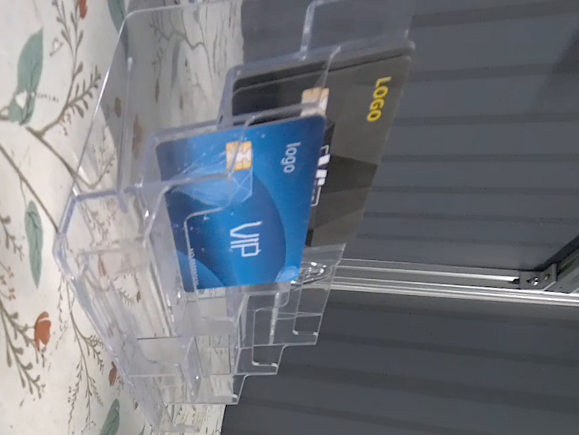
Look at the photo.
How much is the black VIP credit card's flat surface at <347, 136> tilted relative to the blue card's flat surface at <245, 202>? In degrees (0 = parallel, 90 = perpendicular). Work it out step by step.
Normal (right, down, forward): (0.14, 0.77, -0.62)
Other normal: (0.11, 0.77, -0.63)
Result: 2 degrees
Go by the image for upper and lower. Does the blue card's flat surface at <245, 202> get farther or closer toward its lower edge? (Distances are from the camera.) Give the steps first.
Normal (right, down, forward): (0.11, 0.77, -0.63)
Result: Farther
